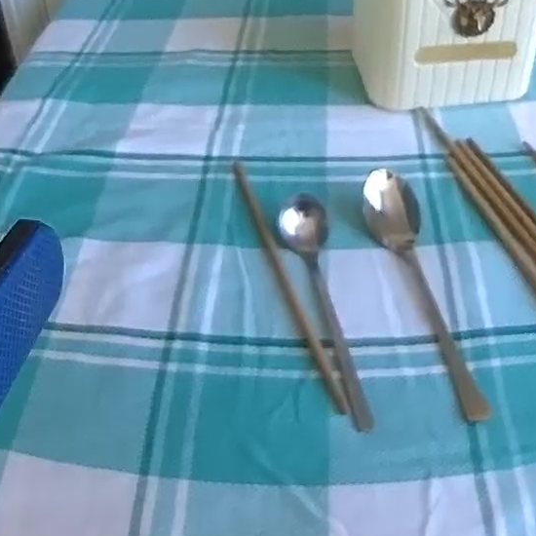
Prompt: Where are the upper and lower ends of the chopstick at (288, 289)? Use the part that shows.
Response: (233, 161) and (346, 414)

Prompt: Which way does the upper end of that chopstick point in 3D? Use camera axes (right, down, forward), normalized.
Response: (-0.30, -0.73, 0.61)

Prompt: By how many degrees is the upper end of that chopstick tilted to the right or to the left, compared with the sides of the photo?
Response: Left by 24 degrees

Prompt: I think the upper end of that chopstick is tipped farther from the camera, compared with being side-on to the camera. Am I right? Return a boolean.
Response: True

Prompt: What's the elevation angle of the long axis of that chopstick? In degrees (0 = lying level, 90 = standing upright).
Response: 0 degrees

